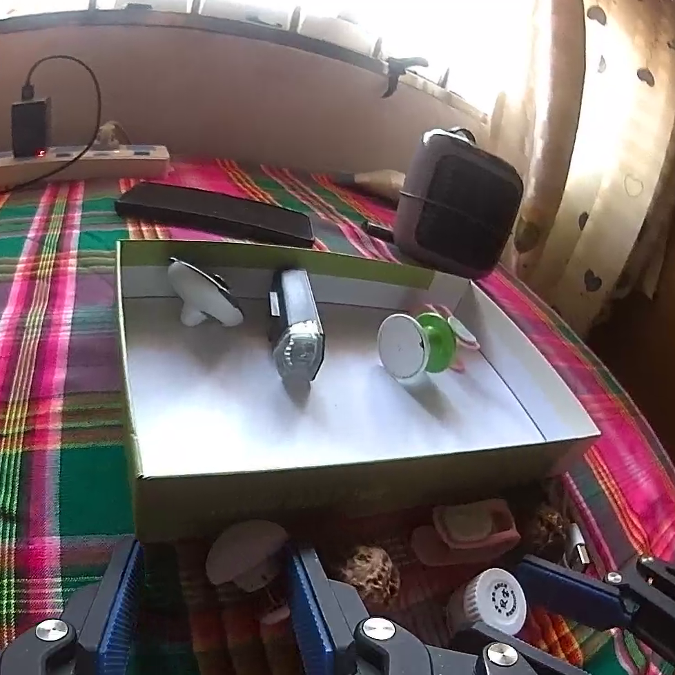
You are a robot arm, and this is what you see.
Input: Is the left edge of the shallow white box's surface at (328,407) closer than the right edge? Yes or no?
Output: yes
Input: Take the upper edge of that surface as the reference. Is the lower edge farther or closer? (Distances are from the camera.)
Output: closer
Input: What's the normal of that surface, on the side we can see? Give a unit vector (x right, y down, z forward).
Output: [0.34, -0.78, -0.52]
